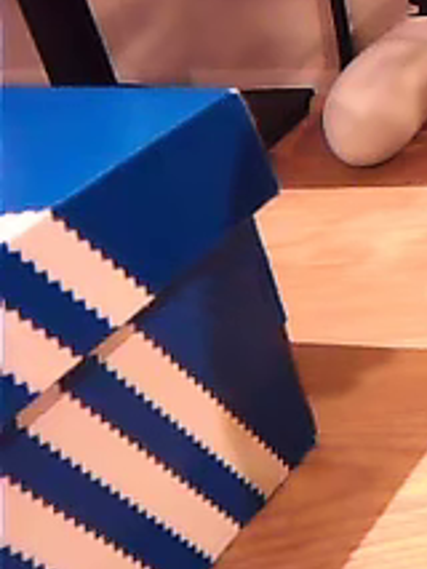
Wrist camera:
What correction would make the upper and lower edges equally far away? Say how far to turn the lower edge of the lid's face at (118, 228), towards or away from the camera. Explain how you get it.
Normal (right, down, forward): [0.80, 0.03, -0.60]
Result: Turn it towards the camera by 1°
